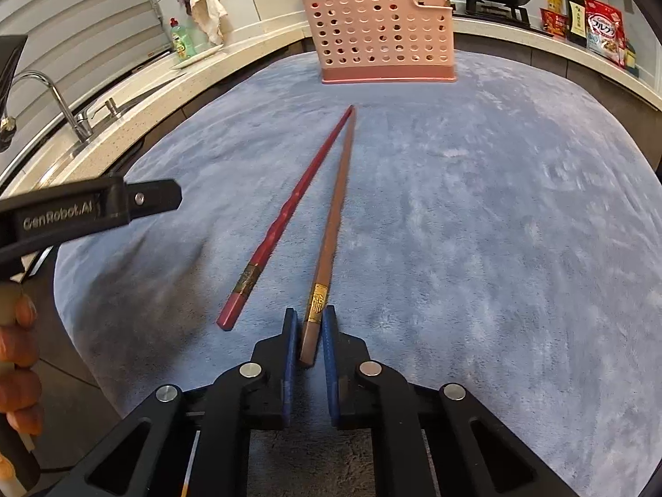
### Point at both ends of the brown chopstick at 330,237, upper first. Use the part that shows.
354,108 and 303,365

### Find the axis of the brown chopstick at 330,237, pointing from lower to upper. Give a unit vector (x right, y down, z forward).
(0.15, -0.79, 0.60)

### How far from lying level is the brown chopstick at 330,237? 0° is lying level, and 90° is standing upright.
1 degree.

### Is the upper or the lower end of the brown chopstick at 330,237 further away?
The upper end.

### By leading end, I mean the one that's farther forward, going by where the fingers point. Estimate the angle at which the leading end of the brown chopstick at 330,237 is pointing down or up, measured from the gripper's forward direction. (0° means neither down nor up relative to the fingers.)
39 degrees up.

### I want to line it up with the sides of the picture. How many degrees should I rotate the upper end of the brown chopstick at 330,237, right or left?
Turn it 11 degrees left.

